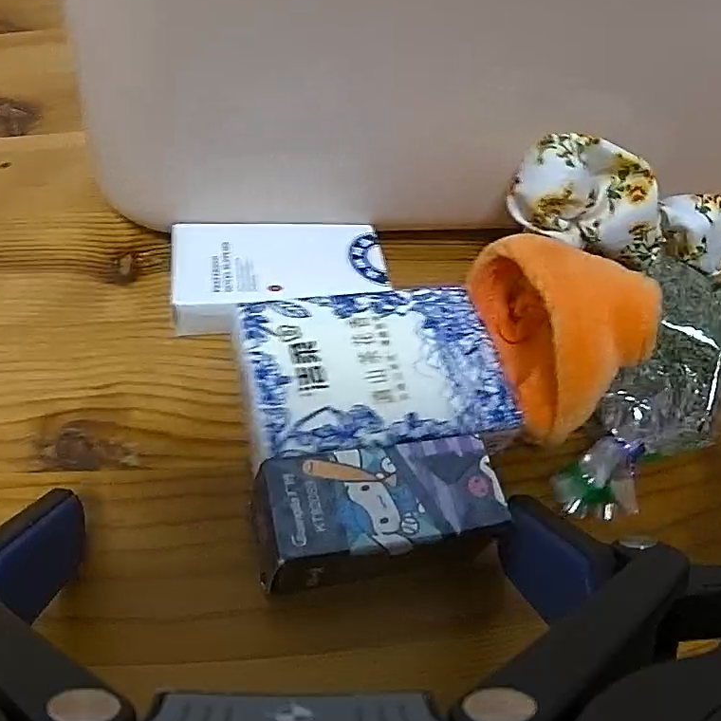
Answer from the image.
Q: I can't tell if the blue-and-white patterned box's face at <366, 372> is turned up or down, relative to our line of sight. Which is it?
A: up
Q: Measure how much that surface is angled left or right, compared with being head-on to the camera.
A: right by 12°
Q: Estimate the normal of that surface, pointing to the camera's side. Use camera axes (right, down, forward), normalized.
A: (0.15, -0.61, -0.78)
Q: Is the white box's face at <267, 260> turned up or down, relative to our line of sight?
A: up
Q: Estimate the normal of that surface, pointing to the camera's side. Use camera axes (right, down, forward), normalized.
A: (0.17, -0.58, -0.80)
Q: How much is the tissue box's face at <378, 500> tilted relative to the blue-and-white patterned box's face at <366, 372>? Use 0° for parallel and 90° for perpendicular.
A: 3°
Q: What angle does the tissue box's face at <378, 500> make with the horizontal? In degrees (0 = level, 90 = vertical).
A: 3°
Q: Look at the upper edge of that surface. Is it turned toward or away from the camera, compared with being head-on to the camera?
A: away from the camera
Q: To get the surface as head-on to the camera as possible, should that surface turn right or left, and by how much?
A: turn it left by 12°
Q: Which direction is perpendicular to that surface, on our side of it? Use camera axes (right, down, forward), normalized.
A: (0.15, -0.65, -0.74)
